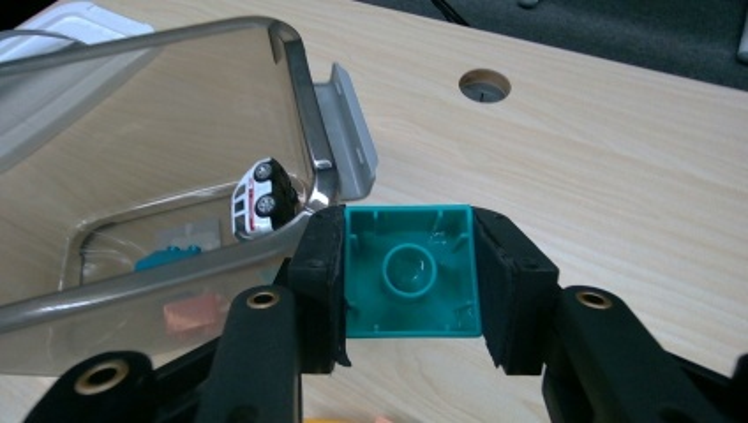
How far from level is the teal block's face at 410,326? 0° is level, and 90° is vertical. 13 degrees
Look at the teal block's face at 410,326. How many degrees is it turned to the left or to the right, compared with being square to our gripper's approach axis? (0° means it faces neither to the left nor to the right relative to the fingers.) 3 degrees left
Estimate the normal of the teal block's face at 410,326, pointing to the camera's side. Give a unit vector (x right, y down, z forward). x=-0.04, y=-0.32, z=-0.95
